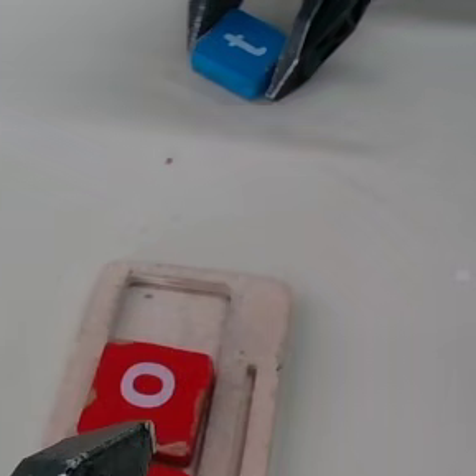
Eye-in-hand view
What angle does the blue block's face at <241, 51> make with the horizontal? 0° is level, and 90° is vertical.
1 degree
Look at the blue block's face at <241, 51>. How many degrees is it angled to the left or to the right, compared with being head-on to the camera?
to the right by 5 degrees
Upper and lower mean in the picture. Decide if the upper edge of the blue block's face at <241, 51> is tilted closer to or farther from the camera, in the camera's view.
farther from the camera
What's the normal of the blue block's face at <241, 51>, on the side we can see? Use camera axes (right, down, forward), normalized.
x=0.03, y=-0.64, z=-0.77
